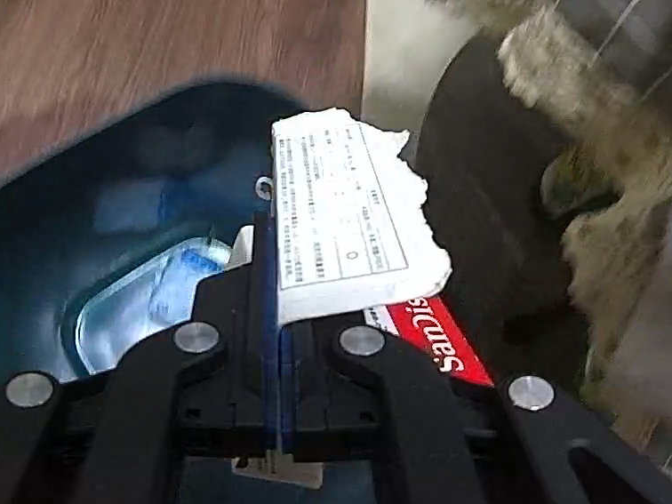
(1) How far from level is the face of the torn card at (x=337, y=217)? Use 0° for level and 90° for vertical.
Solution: 40°
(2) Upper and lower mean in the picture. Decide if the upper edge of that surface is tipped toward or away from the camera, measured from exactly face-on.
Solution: away
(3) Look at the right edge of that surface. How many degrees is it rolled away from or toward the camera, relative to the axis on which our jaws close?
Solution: 10° toward
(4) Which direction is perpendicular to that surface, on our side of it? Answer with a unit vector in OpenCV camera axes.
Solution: [-0.10, -0.73, -0.68]
